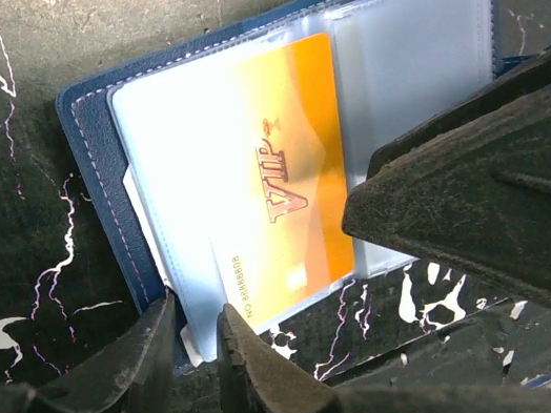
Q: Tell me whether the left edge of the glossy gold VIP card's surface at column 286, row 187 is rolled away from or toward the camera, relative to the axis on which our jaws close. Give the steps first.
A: Normal (right, down, forward): [0.48, 0.23, -0.84]
Line between the fingertips: [0.99, 0.01, 0.16]
Result: Toward.
